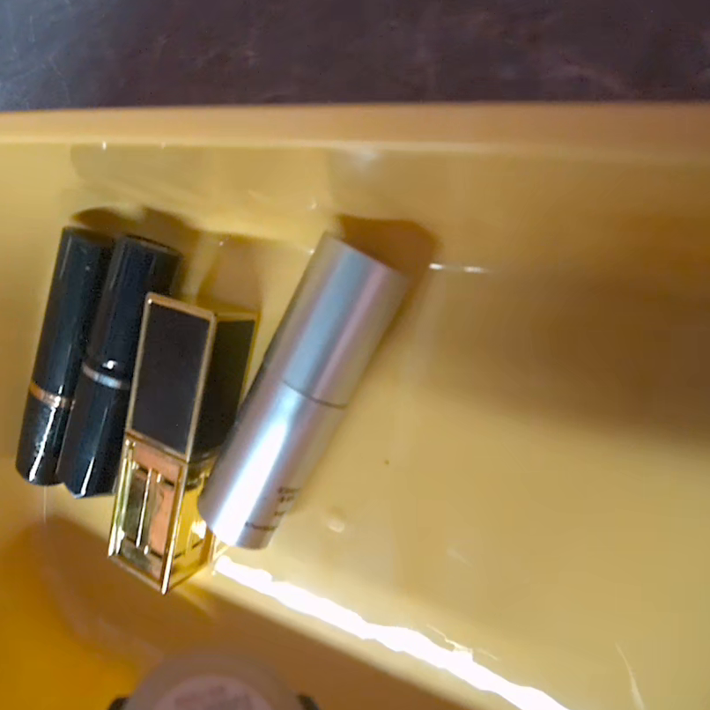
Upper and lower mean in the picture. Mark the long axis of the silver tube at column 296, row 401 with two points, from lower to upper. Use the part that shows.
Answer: column 227, row 543 and column 368, row 254
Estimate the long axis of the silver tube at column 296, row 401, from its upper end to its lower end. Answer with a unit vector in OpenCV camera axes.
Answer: x=-0.46, y=0.87, z=0.18
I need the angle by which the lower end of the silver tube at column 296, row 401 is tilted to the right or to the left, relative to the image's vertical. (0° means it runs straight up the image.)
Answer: To the left by 26 degrees
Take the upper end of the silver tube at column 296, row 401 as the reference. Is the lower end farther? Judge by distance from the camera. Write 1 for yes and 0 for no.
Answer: 1
